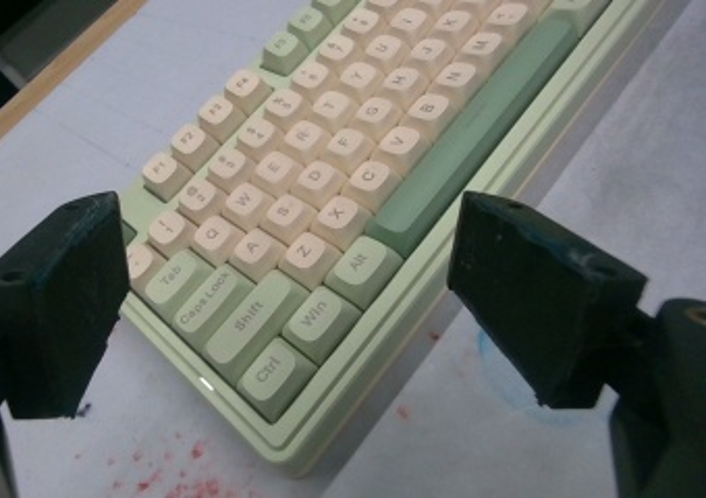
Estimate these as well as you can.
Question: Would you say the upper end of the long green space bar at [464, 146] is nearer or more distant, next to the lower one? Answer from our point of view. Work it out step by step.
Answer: Ends: upper [568, 22]; lower [381, 245]
Axis, lower to upper (right, down, forward): [0.61, -0.73, 0.30]
Result: more distant

